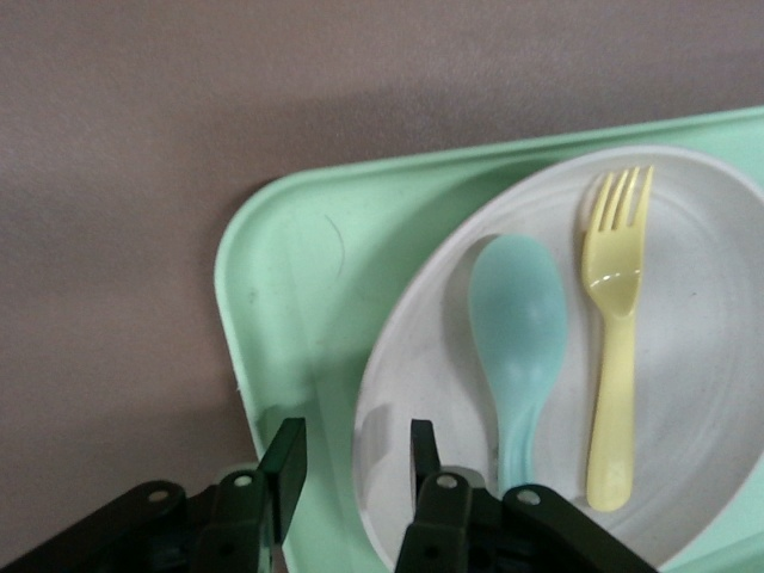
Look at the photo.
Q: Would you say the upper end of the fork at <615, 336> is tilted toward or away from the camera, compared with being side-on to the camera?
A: toward
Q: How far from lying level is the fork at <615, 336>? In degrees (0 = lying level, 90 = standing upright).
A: 2°
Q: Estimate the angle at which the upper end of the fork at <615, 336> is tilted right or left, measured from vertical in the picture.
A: 0°
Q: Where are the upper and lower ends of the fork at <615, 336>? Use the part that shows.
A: <615, 169> and <614, 513>
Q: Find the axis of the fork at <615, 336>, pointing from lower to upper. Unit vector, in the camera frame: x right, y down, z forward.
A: (-0.13, -0.96, -0.26)
